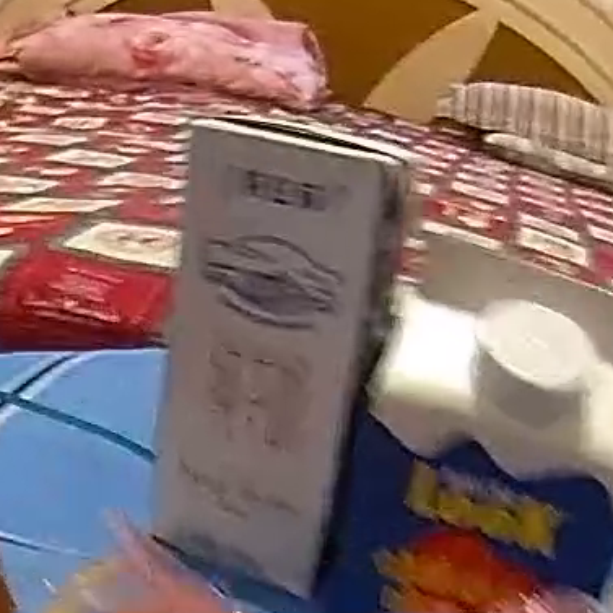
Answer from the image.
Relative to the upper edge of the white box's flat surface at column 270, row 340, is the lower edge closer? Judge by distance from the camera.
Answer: no
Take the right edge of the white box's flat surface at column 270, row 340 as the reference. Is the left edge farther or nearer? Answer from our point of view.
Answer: farther
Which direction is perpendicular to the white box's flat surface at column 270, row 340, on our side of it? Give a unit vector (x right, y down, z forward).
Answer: x=-0.33, y=0.18, z=-0.93
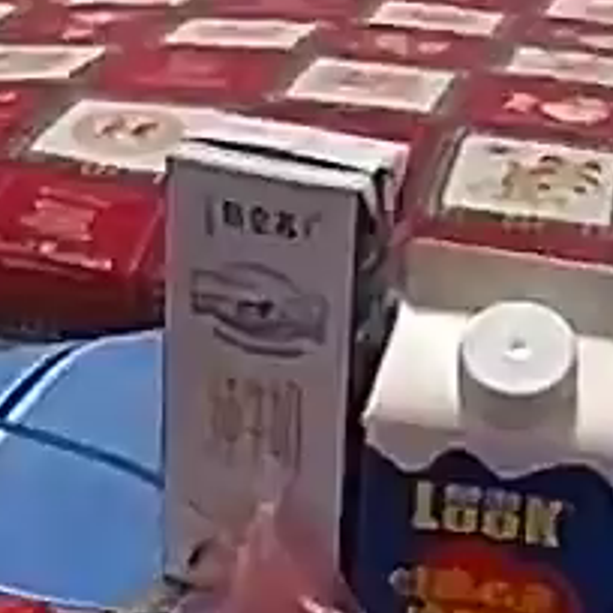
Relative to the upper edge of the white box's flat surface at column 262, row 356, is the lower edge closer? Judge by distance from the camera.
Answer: no
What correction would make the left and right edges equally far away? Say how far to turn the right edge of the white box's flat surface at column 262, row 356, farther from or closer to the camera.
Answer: turn it farther from the camera by 25 degrees
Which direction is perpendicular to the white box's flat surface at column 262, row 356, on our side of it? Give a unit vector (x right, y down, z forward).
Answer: x=-0.37, y=0.35, z=-0.86
